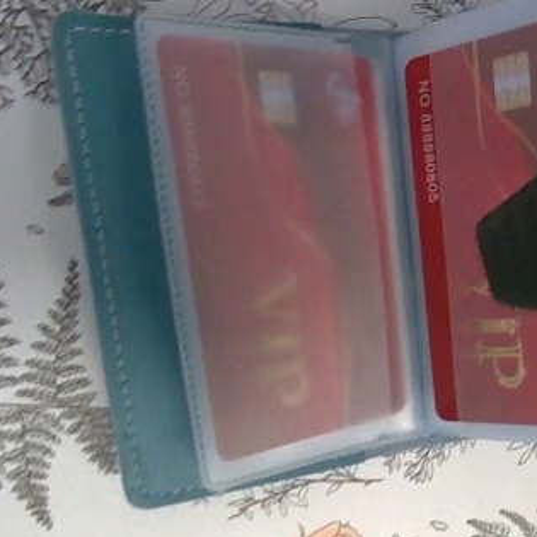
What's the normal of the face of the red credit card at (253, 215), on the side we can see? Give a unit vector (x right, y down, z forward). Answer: (0.32, -0.04, -0.95)
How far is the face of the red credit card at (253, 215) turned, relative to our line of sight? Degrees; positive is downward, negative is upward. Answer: -6
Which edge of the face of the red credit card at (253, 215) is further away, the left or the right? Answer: Right.
